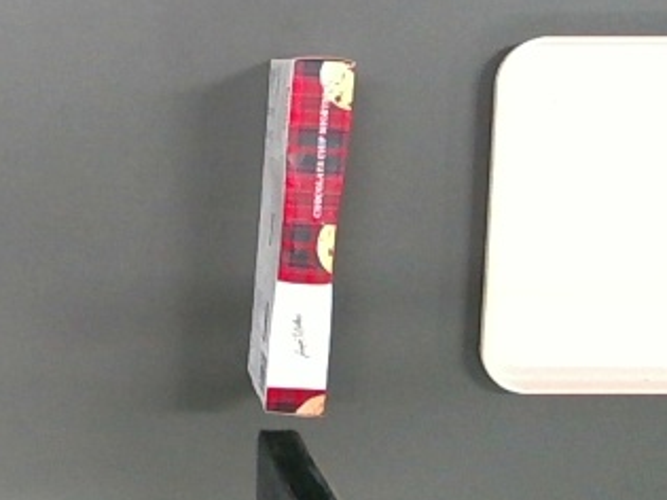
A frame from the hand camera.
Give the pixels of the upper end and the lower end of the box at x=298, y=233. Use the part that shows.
x=311, y=57 and x=284, y=413
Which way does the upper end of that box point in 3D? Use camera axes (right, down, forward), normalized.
[0.09, -0.98, -0.18]
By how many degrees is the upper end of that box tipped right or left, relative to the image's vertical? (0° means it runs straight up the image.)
right by 4 degrees
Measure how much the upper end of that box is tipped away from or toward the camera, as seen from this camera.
toward by 10 degrees
